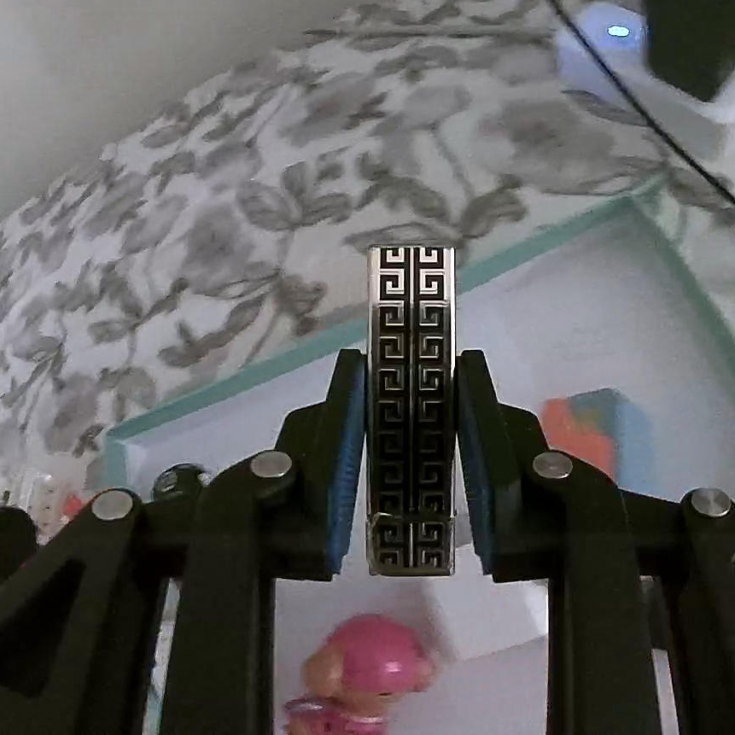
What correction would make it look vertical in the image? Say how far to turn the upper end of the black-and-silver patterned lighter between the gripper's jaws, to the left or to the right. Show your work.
Ends: upper (412, 246); lower (408, 575)
Result: turn it left by 1°

